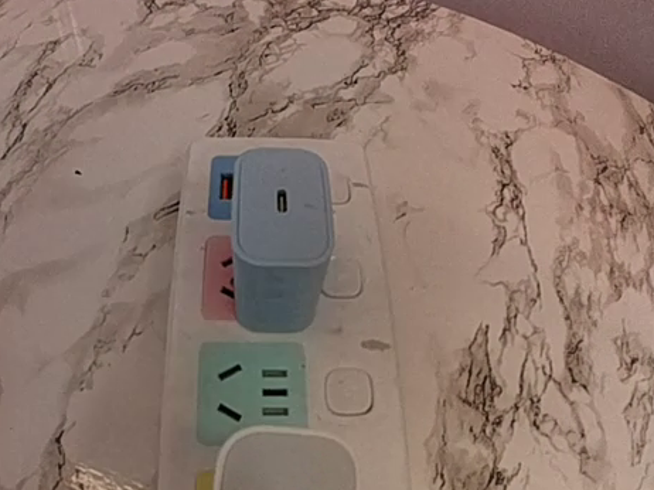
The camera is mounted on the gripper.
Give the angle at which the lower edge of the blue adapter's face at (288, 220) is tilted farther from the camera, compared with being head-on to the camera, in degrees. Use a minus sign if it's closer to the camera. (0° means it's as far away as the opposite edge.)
-35
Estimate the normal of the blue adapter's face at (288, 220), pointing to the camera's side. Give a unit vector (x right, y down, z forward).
[0.15, -0.53, -0.83]
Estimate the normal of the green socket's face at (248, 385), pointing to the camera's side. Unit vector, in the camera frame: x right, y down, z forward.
[0.14, -0.57, -0.81]
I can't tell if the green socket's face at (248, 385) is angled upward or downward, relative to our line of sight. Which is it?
Up
